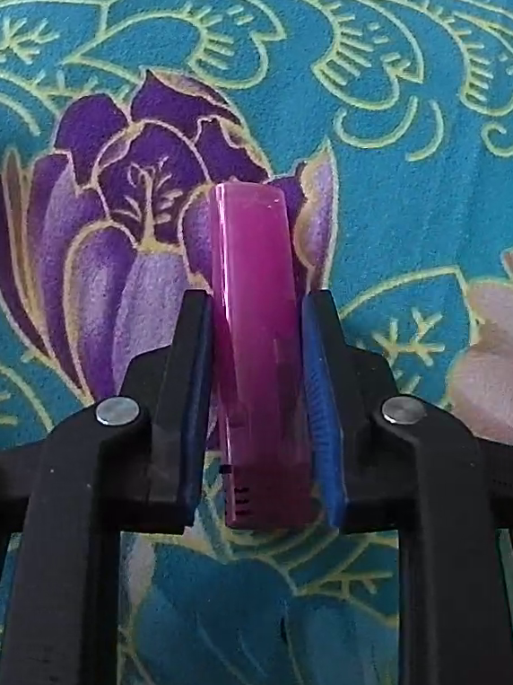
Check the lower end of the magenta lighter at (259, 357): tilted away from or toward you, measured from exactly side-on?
Toward.
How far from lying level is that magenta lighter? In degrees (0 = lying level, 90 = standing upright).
5 deg.
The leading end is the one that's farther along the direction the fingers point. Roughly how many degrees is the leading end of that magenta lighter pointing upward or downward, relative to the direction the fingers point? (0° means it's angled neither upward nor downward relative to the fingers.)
45 deg up.
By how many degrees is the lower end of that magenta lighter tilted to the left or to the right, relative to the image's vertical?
3 deg right.
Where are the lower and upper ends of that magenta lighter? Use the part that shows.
(267, 531) and (251, 180)
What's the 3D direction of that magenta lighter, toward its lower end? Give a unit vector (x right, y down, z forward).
x=0.04, y=0.98, z=-0.21
